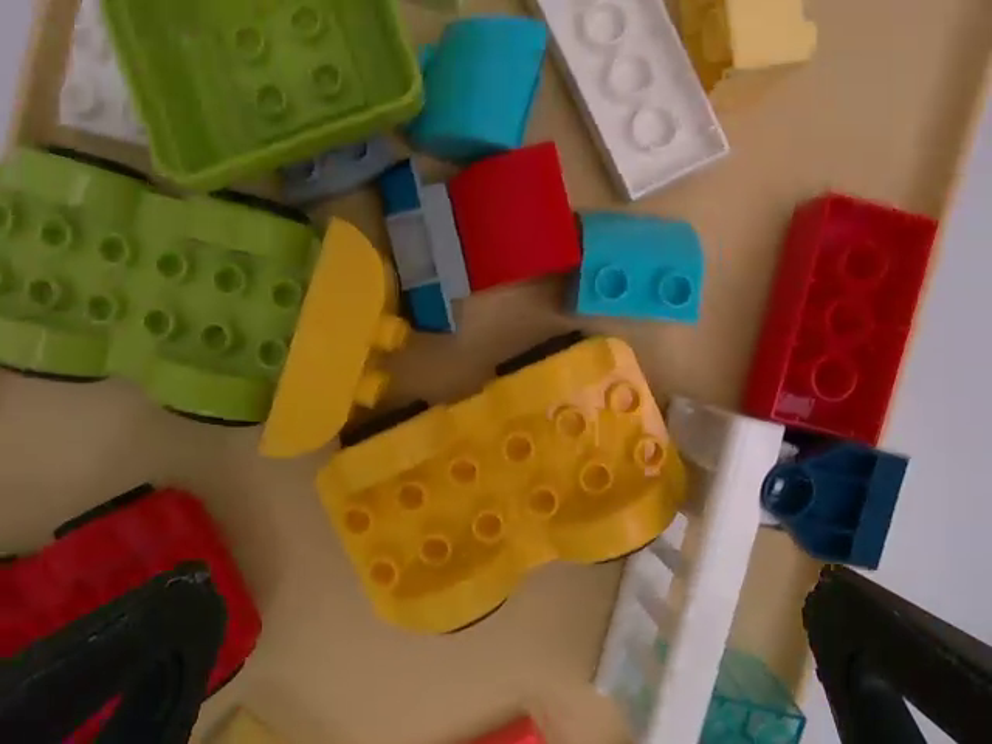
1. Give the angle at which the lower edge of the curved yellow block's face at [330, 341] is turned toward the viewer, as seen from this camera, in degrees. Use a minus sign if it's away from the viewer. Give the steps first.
Normal (right, down, forward): x=0.02, y=0.06, z=-1.00
Result: -1
